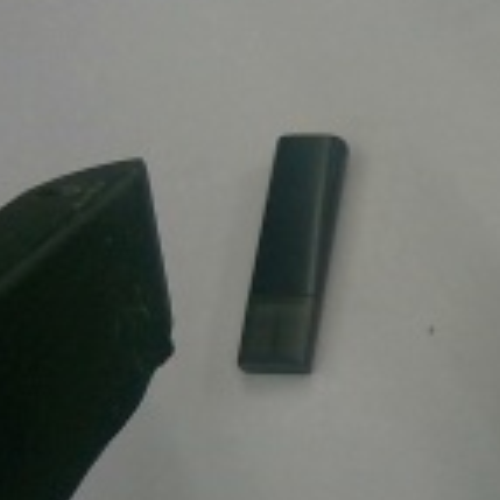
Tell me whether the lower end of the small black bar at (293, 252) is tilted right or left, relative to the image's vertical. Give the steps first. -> Ends: lower (270, 375); upper (316, 133)
Result: left
